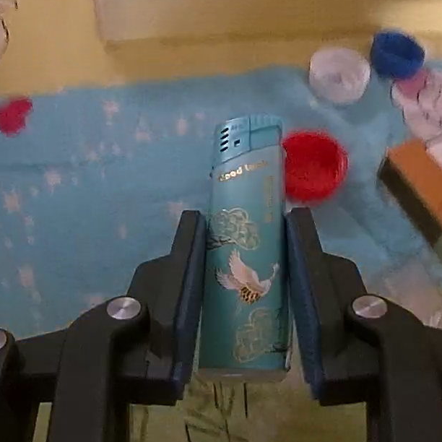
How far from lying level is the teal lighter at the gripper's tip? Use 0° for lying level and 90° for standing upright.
6 degrees.
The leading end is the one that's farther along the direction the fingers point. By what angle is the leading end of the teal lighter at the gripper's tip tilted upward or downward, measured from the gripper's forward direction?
38 degrees upward.
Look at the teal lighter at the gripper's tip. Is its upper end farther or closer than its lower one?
Farther.
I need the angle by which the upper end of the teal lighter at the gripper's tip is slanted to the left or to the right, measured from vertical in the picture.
1 degree to the right.
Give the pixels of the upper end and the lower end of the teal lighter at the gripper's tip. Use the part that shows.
[246, 115] and [241, 384]
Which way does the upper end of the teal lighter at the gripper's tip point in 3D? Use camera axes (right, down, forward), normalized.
(0.04, -0.92, 0.38)
